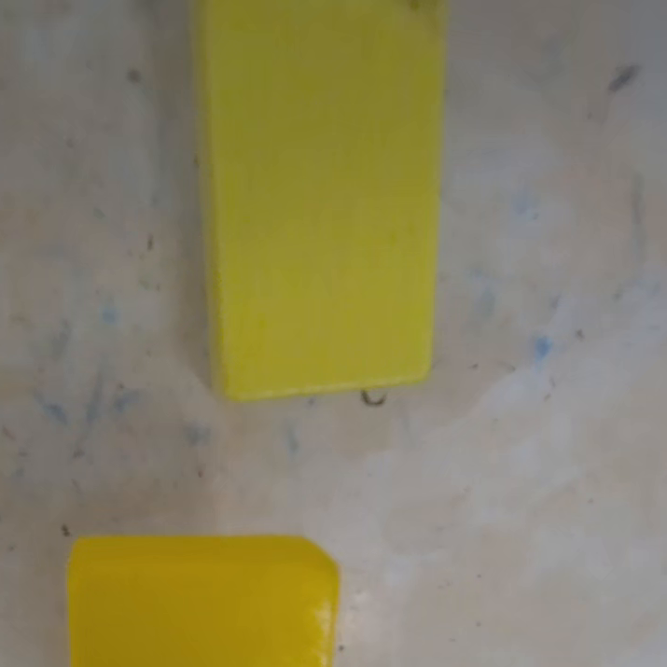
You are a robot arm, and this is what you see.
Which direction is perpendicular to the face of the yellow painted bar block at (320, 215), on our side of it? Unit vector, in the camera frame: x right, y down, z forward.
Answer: [0.33, -0.02, -0.94]
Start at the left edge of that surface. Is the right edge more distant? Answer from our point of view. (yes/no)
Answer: yes
